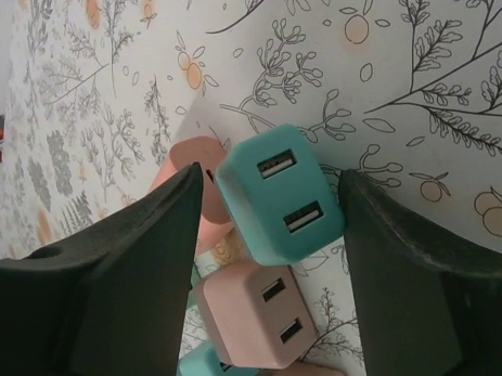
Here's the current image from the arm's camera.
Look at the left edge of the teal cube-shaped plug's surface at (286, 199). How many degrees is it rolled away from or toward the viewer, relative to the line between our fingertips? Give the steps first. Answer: Normal (right, down, forward): [0.11, 0.04, -0.99]
Line between the fingertips: [1.00, 0.01, -0.06]
Result: toward the viewer by 10°
